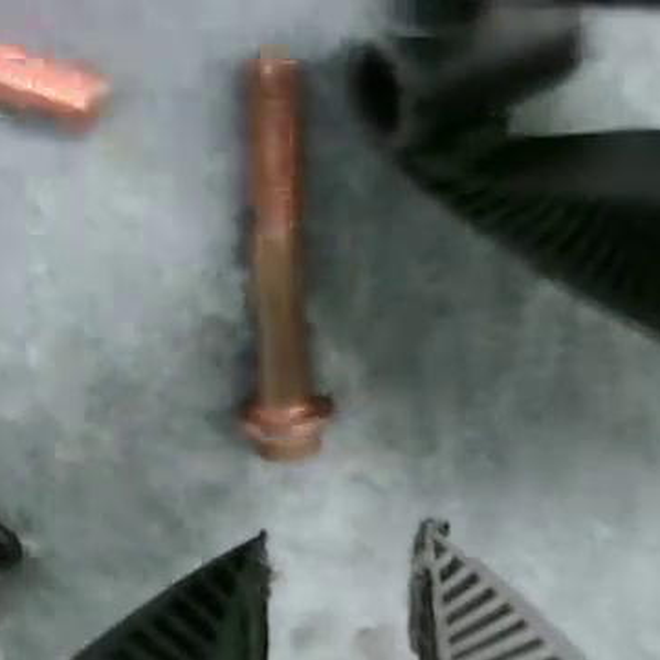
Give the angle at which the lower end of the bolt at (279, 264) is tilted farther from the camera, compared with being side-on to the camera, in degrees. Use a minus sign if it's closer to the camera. 16
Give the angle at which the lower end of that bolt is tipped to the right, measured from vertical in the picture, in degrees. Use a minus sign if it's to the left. 2
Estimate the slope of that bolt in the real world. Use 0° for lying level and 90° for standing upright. 2 degrees
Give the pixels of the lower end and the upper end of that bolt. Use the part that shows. (288, 459) and (270, 46)
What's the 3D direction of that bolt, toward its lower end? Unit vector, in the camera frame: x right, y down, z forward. (0.01, 0.94, 0.34)
